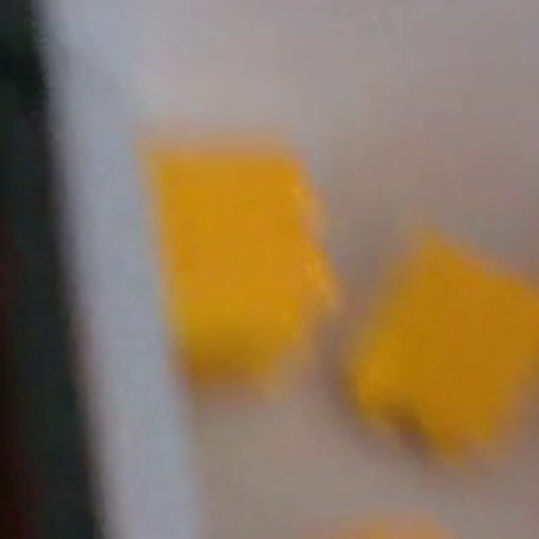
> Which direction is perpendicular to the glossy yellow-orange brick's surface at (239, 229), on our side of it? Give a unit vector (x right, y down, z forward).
(0.29, -0.49, -0.82)
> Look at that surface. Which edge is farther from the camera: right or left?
Right
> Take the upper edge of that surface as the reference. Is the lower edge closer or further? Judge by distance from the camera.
Closer
